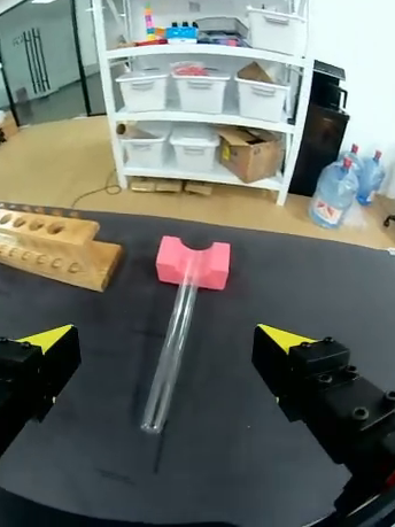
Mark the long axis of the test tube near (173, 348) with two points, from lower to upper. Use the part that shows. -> (149, 433) and (194, 261)
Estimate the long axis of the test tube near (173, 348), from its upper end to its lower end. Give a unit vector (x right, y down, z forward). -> (-0.17, 0.80, -0.57)
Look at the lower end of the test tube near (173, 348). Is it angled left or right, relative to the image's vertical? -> Left.
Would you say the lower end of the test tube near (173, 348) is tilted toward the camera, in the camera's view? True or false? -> True.
